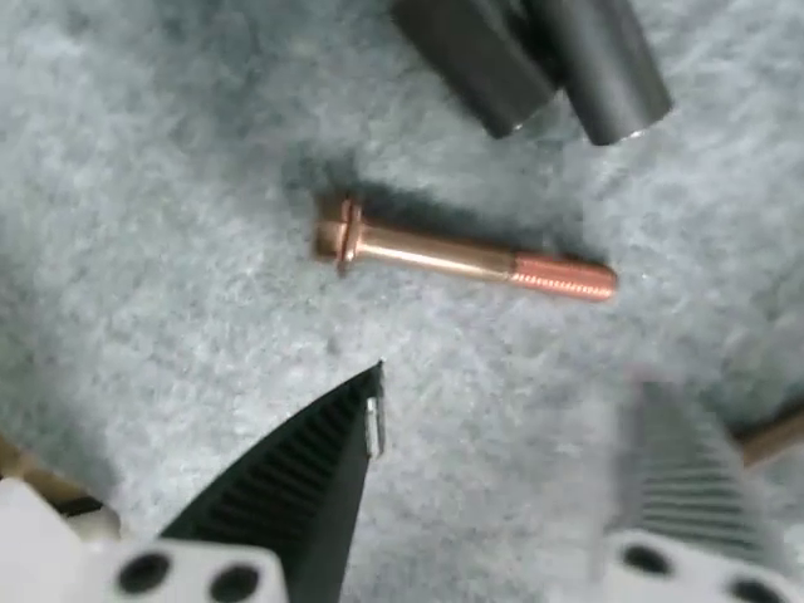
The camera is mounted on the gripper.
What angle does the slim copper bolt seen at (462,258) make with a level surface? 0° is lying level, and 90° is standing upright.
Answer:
1 degree
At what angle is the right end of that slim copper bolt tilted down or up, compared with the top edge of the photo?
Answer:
11 degrees down
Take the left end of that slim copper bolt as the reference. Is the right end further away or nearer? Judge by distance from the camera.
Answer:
Further away
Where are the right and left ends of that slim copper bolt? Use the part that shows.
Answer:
(616,288) and (316,229)
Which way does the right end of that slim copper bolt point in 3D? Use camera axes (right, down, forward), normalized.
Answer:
(0.97, 0.18, 0.16)
